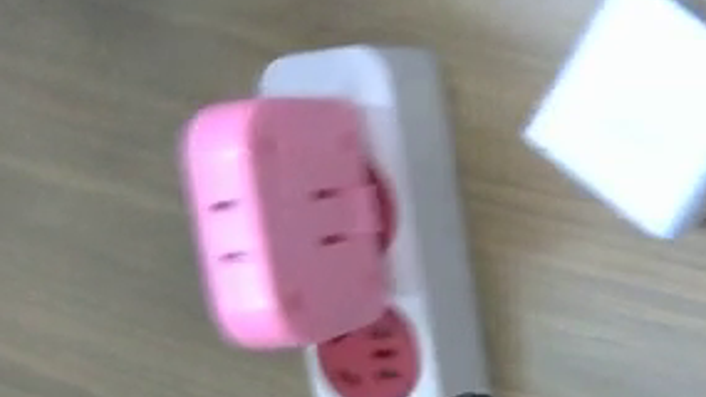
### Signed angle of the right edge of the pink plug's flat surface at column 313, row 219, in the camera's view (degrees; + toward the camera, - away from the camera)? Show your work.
Normal (right, down, forward): [0.83, -0.13, -0.54]
Result: -55

